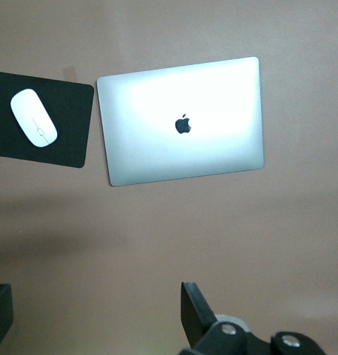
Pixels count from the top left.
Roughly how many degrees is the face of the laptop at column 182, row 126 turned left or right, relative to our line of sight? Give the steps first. Normal (right, down, forward): x=0.15, y=0.15, z=-0.98
Result: Right by 11 deg
